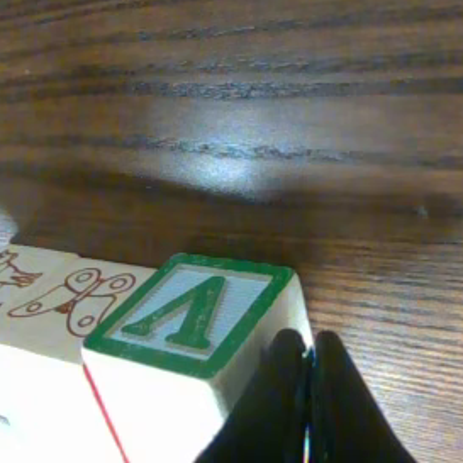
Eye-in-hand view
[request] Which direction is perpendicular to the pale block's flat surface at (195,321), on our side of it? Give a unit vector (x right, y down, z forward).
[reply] (-0.20, -0.84, -0.50)
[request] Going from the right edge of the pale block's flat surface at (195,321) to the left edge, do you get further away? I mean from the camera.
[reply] Yes
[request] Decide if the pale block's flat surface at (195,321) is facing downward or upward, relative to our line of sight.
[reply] Upward
